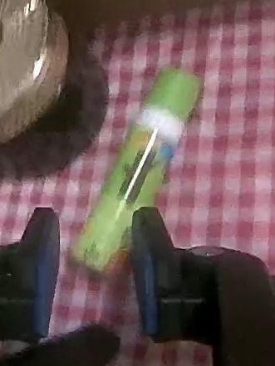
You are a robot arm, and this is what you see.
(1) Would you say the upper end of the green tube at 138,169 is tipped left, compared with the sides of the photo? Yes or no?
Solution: No.
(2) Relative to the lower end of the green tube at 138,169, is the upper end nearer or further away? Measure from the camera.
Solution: Further away.
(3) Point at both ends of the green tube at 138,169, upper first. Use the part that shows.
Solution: 189,70 and 86,268
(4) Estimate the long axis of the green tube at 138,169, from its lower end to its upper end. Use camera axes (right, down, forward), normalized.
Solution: x=0.45, y=-0.88, z=0.16
